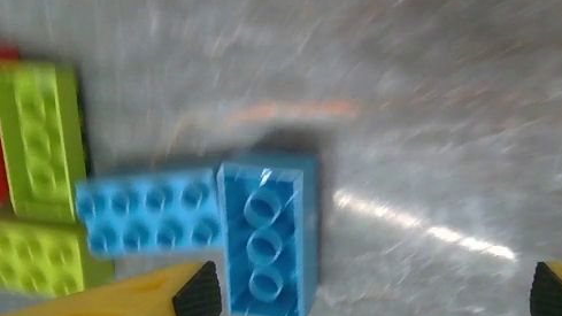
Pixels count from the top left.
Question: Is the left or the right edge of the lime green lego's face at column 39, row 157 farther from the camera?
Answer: Left.

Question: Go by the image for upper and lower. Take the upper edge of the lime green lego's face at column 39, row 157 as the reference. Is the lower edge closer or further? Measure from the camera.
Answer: Further.

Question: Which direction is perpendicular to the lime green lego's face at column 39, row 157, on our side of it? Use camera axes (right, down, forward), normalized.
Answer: [-0.28, 0.33, -0.90]

